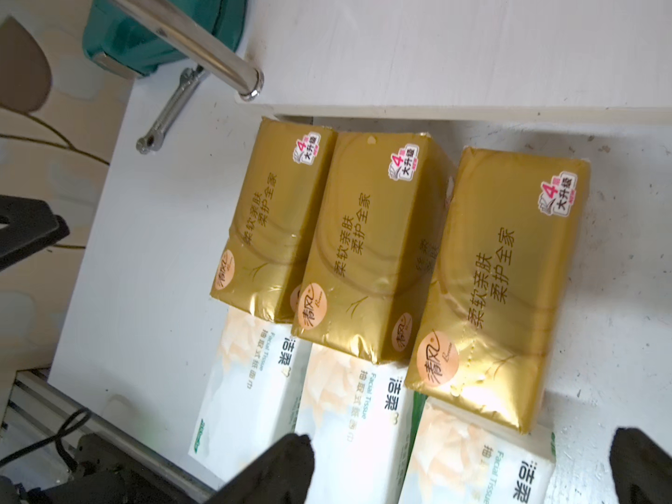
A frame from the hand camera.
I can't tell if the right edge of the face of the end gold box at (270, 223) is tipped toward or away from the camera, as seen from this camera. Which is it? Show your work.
Normal (right, down, forward): (-0.57, -0.14, -0.81)
Result: Toward
